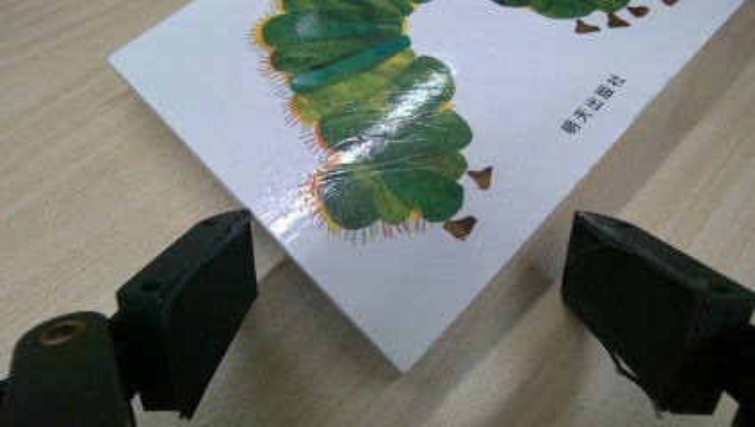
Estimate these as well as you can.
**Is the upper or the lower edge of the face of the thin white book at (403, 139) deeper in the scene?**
Upper

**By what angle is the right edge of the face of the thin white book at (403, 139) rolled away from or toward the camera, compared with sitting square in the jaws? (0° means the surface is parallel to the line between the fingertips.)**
Toward by 2°

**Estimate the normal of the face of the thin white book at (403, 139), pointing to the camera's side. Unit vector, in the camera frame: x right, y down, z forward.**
x=-0.04, y=-0.38, z=-0.93

